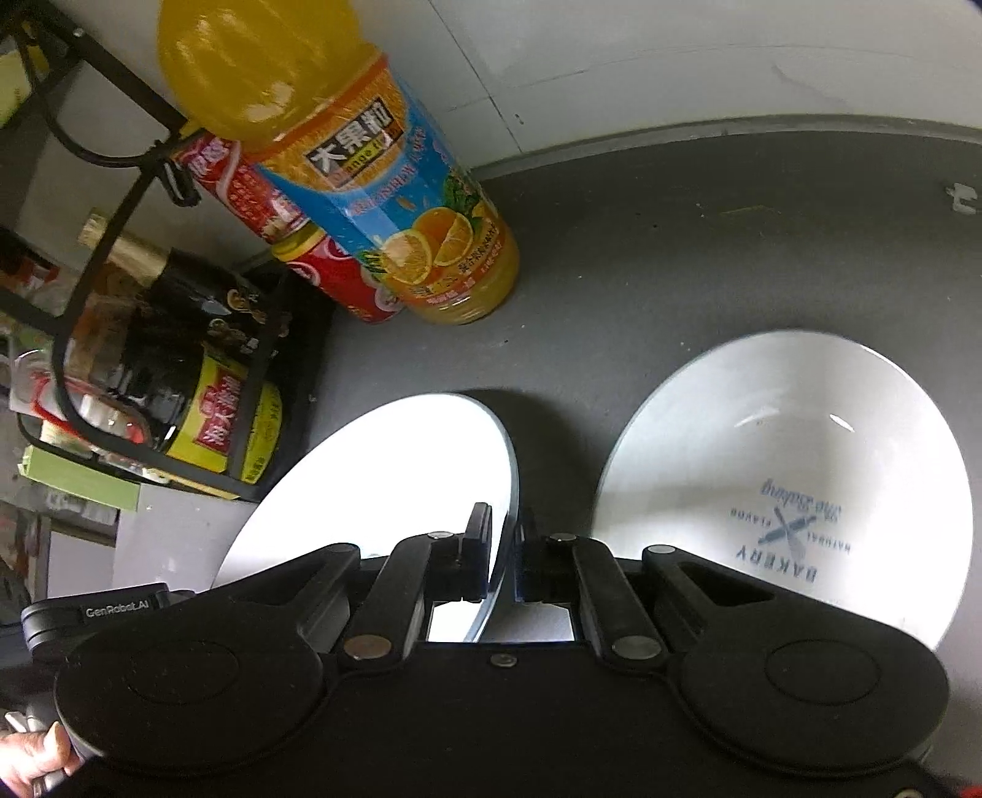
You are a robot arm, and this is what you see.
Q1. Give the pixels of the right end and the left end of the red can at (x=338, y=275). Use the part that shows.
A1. (x=391, y=320) and (x=285, y=230)

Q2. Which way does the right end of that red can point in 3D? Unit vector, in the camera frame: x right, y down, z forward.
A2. (0.44, 0.38, 0.81)

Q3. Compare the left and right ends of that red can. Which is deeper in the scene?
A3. Right

